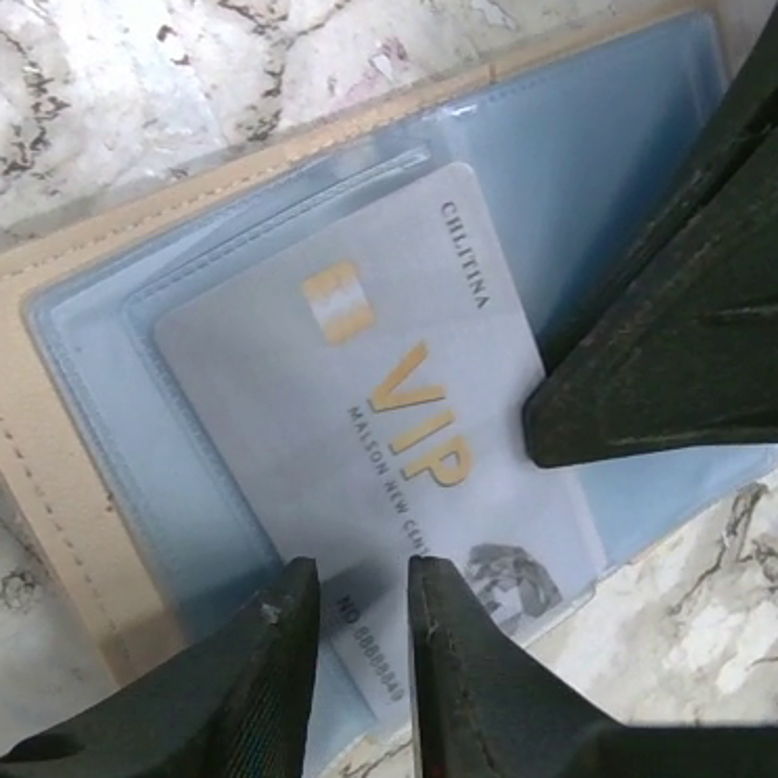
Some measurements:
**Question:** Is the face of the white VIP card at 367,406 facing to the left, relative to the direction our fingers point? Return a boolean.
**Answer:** False

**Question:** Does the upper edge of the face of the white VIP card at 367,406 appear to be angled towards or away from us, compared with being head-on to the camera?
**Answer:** Towards us.

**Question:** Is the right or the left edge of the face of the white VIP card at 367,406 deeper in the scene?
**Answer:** The right edge.

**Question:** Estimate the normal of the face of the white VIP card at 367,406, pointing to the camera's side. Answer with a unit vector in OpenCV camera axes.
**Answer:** [0.45, 0.12, -0.89]

